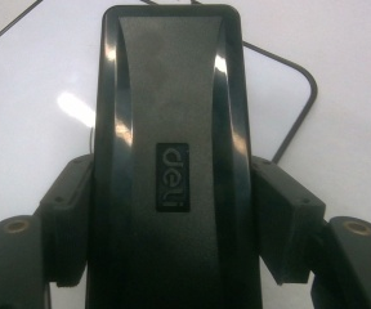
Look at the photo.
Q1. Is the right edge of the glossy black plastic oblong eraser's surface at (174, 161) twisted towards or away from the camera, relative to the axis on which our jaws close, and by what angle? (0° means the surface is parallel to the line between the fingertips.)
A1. 4 deg towards the camera.

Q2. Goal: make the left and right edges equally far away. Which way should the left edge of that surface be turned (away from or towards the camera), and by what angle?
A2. Turn it 3 deg away from the camera.

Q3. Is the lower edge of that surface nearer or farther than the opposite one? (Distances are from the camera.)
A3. Nearer.

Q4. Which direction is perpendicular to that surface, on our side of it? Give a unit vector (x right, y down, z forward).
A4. (0.09, -0.21, -0.97)

